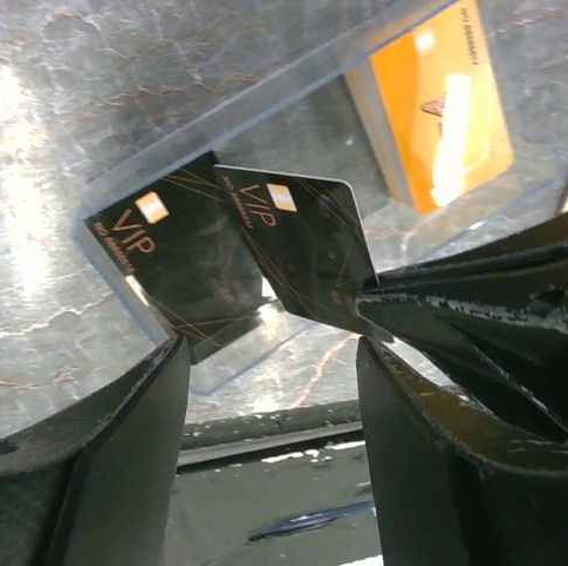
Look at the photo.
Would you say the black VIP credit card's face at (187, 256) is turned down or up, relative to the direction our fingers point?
up
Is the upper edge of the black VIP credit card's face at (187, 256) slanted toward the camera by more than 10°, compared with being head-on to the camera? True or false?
true
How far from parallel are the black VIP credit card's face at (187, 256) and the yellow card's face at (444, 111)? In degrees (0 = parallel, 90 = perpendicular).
0°
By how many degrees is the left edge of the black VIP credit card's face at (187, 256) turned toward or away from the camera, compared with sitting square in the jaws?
toward by 17°
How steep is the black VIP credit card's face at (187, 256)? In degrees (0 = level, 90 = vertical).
0°
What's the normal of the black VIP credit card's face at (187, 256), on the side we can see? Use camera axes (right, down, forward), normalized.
[0.30, 0.37, -0.88]
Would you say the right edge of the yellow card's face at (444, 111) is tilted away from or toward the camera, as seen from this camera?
away
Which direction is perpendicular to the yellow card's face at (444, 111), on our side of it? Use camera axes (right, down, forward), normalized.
[0.30, 0.37, -0.88]
